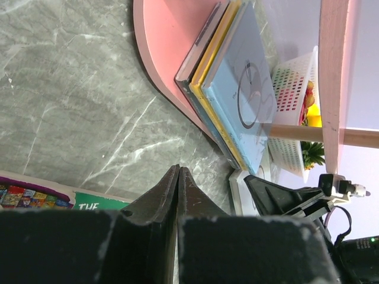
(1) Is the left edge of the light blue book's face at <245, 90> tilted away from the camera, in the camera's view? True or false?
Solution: false
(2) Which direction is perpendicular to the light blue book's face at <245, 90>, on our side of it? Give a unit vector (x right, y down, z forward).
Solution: [0.80, 0.12, -0.58]
